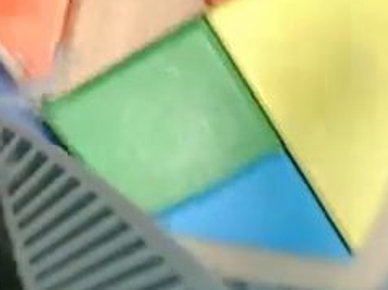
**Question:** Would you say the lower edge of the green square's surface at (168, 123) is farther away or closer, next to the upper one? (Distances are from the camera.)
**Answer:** farther away

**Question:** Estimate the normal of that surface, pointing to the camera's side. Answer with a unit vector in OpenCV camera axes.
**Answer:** x=0.26, y=0.54, z=-0.80

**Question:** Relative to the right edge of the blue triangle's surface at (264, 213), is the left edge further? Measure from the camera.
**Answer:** no

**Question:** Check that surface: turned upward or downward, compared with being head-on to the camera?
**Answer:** down

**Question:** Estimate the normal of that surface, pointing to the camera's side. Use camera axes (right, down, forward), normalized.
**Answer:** x=0.26, y=0.55, z=-0.79

